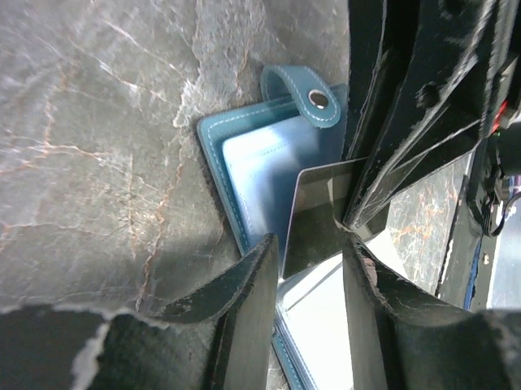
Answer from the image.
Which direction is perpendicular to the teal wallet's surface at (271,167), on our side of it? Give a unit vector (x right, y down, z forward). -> [0.60, 0.03, -0.80]
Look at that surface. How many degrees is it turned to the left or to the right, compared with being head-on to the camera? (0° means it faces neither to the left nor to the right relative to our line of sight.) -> 39 deg right
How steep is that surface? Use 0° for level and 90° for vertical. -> 5 deg
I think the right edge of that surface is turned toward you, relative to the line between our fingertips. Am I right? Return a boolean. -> false
